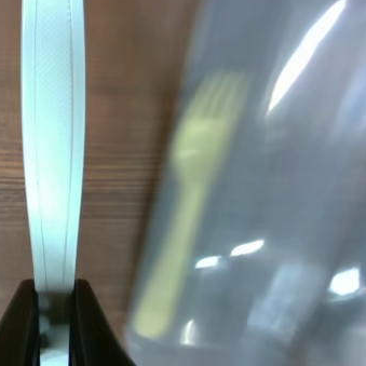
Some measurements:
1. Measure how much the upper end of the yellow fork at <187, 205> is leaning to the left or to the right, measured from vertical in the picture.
16° right
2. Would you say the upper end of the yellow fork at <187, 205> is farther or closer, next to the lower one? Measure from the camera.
closer
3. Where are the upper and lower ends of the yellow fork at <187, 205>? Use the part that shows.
<224, 70> and <149, 339>
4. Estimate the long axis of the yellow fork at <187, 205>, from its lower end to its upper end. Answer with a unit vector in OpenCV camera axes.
[0.24, -0.93, -0.28]
